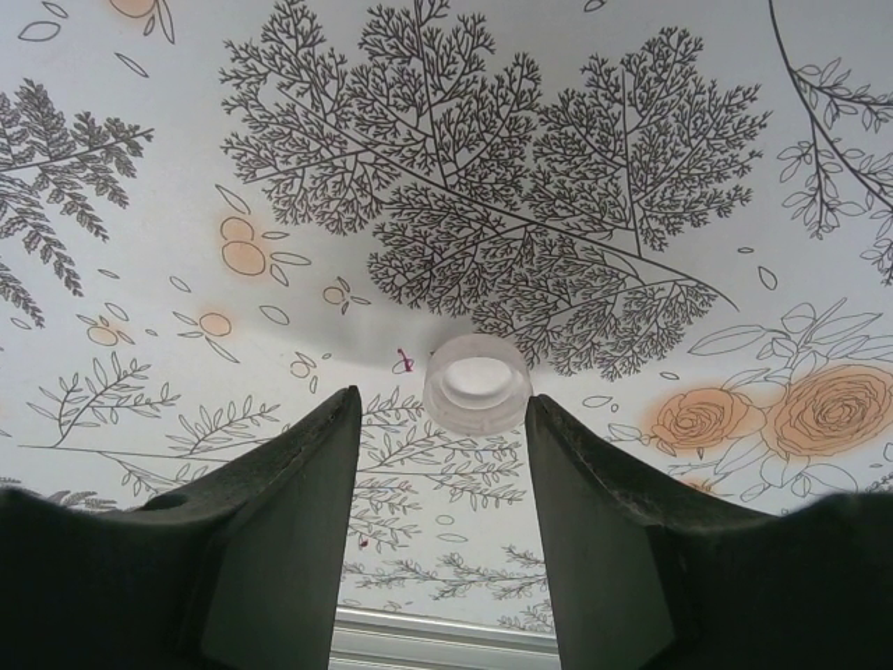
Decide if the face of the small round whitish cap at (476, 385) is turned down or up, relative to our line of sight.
Down.

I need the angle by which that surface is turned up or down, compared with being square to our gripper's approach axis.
15 degrees up.

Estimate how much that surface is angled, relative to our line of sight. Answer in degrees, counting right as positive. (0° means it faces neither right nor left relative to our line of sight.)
0

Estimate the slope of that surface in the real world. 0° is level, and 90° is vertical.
1 degree.

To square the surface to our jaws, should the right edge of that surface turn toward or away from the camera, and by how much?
Turn it 2 degrees away from the camera.

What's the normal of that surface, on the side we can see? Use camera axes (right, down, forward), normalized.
(-0.04, 0.58, -0.81)

